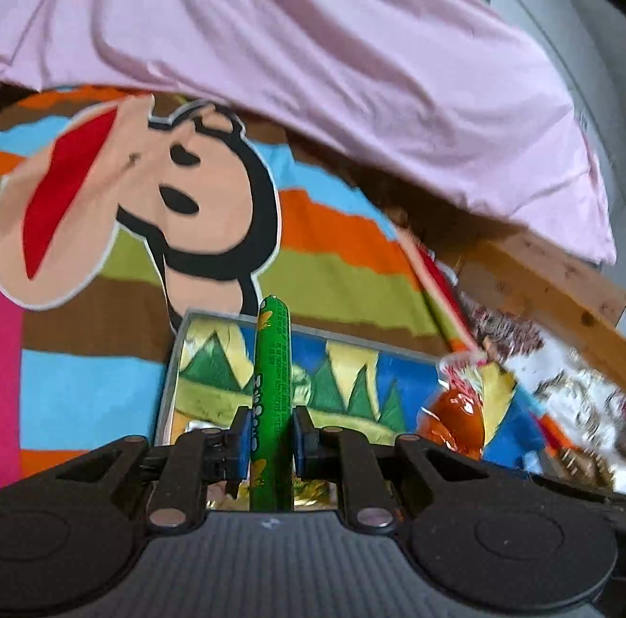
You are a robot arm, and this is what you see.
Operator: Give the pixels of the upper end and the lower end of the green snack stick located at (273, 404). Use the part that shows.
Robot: (277, 295) and (270, 511)
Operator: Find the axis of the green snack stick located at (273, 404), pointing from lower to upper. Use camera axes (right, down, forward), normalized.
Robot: x=-0.05, y=-0.73, z=0.69
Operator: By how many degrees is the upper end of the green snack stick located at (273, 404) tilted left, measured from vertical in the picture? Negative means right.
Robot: -2
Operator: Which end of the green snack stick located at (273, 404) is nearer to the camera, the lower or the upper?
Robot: lower
